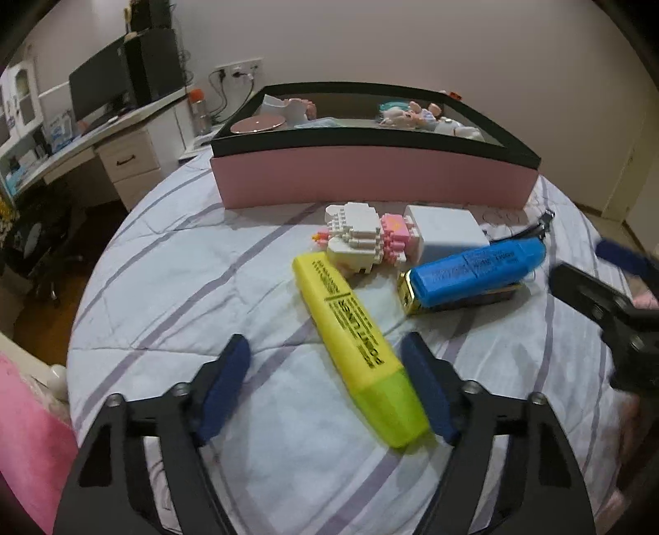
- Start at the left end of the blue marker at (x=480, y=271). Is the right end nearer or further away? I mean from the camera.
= further away
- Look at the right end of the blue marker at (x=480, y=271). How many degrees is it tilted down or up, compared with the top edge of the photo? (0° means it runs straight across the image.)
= up by 19°
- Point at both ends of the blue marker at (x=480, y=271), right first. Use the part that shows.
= (x=545, y=247) and (x=412, y=293)
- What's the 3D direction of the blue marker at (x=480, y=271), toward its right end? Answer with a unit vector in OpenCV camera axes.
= (0.97, -0.24, 0.09)
